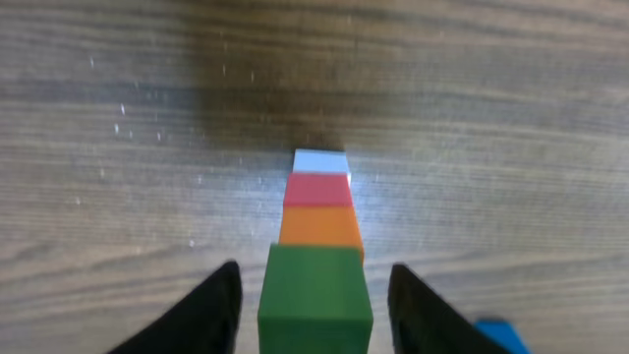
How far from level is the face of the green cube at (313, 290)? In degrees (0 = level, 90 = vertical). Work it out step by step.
Normal (right, down, forward): (0.03, -0.90, -0.43)
Up: (0.01, 0.40, -0.92)
Result: 88 degrees
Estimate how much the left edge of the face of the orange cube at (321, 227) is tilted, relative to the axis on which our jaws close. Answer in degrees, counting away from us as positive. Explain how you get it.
Normal (right, down, forward): (0.04, -0.91, -0.41)
Line between the fingertips: (1.00, 0.02, 0.00)
Result: -1
